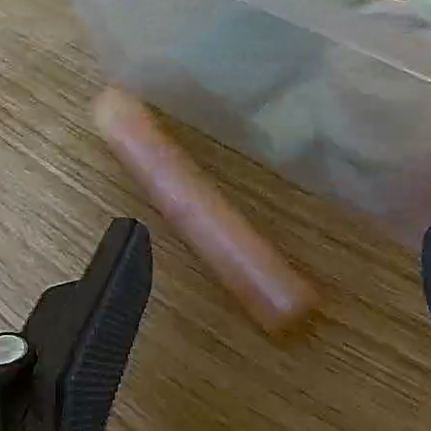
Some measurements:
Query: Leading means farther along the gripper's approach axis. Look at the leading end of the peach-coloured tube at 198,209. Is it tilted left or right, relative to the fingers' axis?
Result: left
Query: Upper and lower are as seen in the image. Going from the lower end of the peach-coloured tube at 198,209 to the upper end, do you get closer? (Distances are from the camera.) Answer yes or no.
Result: no
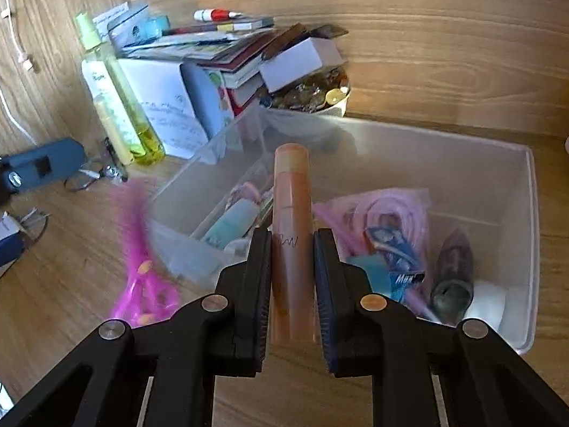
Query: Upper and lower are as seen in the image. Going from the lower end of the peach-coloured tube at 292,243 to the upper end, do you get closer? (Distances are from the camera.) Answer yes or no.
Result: no
